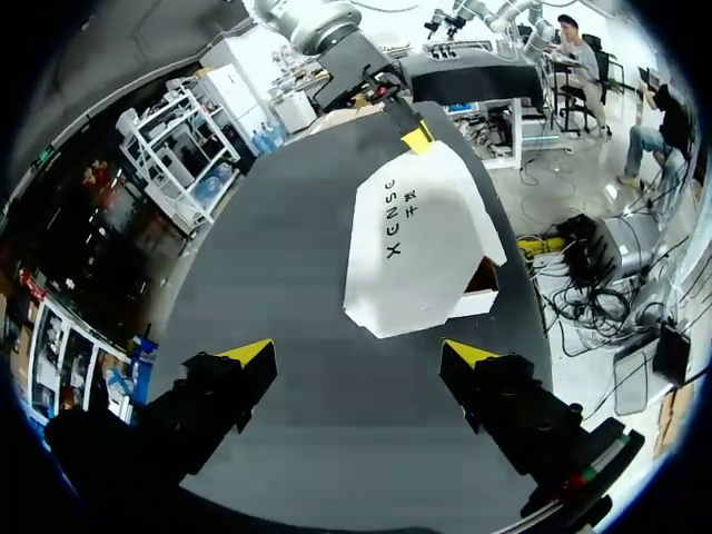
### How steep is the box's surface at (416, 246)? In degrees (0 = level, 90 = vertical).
20°.

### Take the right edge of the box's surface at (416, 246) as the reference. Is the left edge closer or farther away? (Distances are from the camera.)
Farther away.

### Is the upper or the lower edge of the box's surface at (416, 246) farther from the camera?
Upper.

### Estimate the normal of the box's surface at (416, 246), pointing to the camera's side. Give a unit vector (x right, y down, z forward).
[-0.66, -0.44, -0.60]

